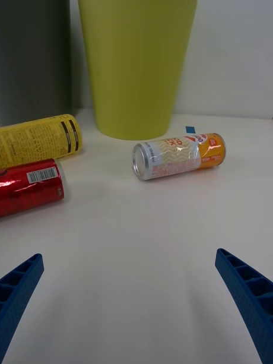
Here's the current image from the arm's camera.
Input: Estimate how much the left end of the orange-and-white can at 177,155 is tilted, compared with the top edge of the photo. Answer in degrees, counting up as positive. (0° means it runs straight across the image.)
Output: -10
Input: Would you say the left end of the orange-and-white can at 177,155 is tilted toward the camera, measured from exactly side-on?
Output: yes
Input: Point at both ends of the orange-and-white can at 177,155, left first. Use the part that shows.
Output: 132,163 and 225,147
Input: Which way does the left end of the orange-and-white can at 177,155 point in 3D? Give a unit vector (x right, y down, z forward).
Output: x=-0.93, y=0.19, z=-0.33
